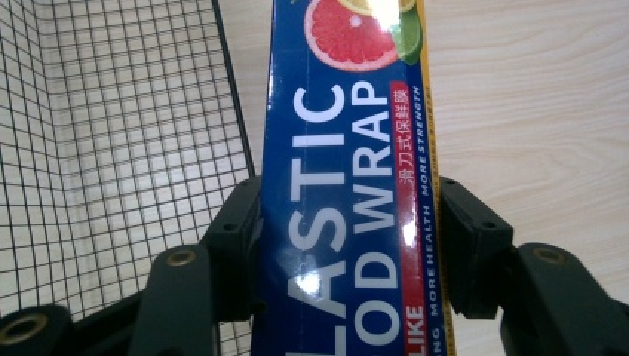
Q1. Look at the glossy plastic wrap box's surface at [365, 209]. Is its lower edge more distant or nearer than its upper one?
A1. Nearer

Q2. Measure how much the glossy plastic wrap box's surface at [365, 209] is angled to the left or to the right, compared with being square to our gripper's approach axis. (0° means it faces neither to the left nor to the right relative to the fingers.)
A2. 6 degrees left

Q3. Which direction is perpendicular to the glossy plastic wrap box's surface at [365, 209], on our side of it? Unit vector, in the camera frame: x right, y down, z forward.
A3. [-0.08, -0.27, -0.96]

